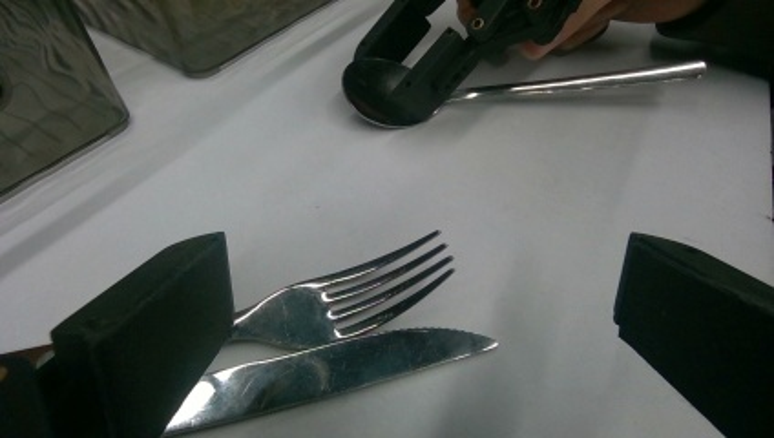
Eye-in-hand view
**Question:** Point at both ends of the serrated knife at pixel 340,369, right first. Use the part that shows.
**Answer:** 492,330 and 164,412

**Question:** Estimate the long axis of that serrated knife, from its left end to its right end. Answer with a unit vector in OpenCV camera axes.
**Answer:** (0.96, -0.16, 0.24)

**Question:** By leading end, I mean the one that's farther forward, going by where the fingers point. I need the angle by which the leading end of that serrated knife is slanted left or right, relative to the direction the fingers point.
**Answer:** right by 74 degrees

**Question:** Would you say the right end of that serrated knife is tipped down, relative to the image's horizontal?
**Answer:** no

